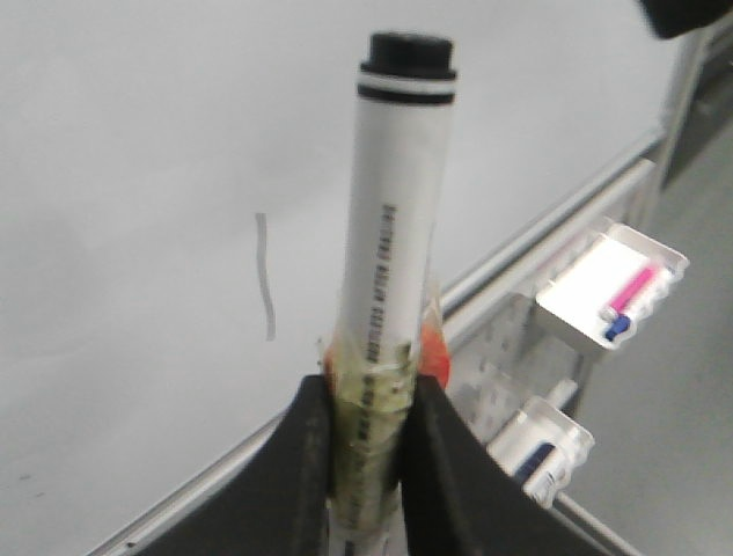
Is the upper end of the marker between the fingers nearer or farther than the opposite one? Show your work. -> Ends: upper column 412, row 34; lower column 355, row 555
Axis, lower to upper (right, down, forward): [0.09, -0.90, -0.42]
Result: nearer
